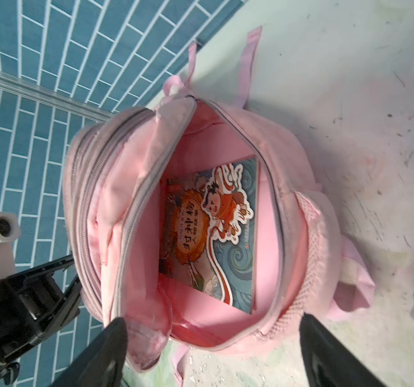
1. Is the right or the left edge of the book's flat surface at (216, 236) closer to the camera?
Right.
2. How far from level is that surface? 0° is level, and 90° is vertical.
3 degrees.
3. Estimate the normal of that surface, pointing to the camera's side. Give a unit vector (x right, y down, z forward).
(-0.74, -0.11, -0.66)
